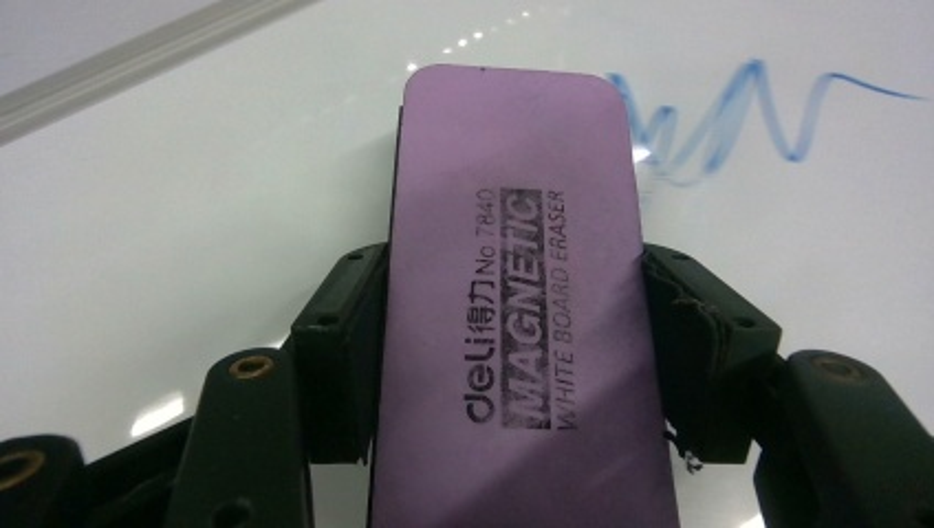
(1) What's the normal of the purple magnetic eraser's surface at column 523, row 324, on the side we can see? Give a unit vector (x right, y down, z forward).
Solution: (0.04, -0.33, -0.94)
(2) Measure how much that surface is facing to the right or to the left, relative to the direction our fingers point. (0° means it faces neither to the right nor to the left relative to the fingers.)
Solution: 3 degrees to the right
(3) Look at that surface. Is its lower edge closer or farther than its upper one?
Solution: closer
